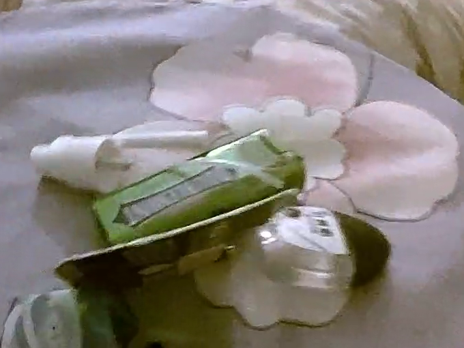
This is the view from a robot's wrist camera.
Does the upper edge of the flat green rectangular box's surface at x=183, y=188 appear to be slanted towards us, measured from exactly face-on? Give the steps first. Normal (right, down, forward): (0.05, -0.71, -0.71)
Result: Nope
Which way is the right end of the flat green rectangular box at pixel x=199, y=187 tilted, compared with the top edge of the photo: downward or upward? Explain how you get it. Ends: right x=299, y=149; left x=98, y=226
Result: Up
